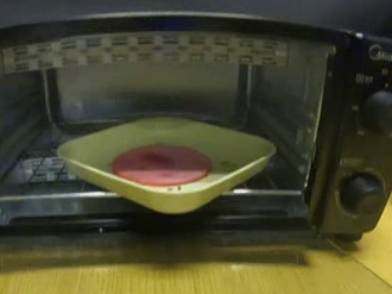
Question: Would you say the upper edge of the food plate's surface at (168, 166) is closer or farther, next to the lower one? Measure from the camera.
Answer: Farther

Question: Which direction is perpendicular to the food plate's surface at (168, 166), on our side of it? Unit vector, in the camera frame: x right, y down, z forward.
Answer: (0.03, -0.91, -0.41)

